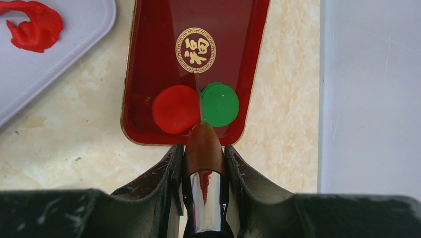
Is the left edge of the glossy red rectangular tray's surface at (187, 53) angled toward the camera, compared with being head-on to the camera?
Yes.
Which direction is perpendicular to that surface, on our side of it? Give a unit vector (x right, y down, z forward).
(0.46, 0.19, -0.87)
